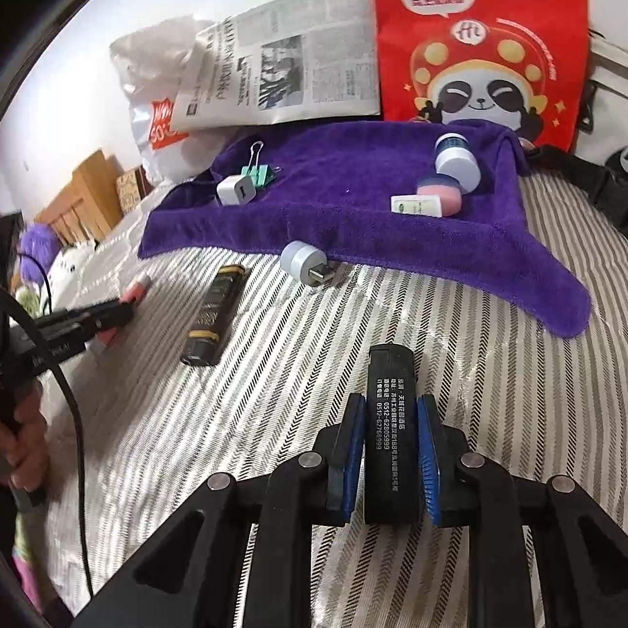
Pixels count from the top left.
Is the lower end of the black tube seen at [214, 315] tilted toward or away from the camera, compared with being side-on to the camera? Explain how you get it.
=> Ends: lower [197, 370]; upper [236, 262]
Axis, upper to lower (right, down, forward): (-0.11, 0.78, -0.62)
Result: Toward.
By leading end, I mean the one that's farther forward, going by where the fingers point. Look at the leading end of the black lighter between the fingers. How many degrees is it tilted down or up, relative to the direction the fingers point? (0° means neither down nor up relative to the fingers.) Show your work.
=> Ends: upper [389, 343]; lower [392, 526]
Axis, lower to upper (right, down, forward): (0.15, -0.76, 0.63)
Fingers: (0.25, -0.21, 0.95)
Result: 37° up.
